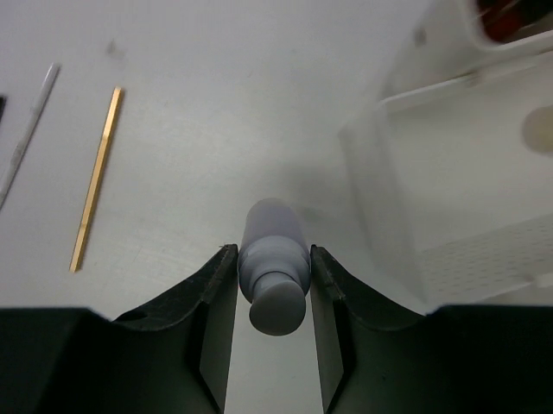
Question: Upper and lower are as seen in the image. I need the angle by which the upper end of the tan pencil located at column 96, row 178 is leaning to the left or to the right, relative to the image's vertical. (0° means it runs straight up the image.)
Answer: 14° right

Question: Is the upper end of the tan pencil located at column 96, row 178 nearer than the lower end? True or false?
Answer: true

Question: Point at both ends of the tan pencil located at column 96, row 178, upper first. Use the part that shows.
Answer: column 119, row 87 and column 74, row 272

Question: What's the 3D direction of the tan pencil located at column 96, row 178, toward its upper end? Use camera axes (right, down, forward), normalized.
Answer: x=0.28, y=-0.96, z=-0.09

